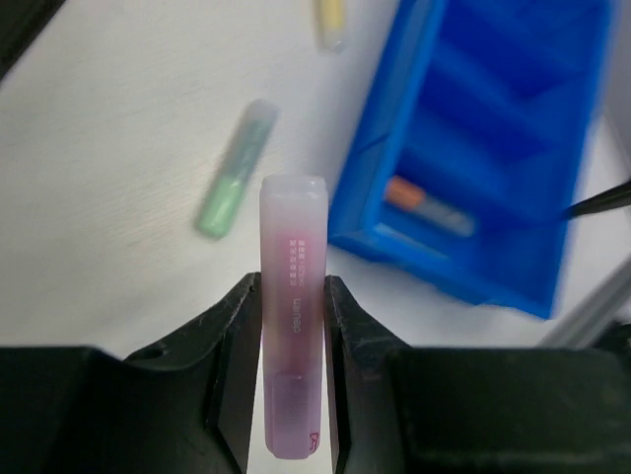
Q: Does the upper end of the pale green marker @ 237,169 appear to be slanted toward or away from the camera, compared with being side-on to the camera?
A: Away
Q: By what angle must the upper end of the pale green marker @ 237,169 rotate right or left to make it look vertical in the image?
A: Turn it left by 24 degrees
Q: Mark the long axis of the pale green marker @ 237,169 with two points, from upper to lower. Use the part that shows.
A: 266,101 and 208,235
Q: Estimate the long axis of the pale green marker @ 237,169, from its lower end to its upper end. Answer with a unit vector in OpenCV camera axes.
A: (0.33, -0.91, 0.25)
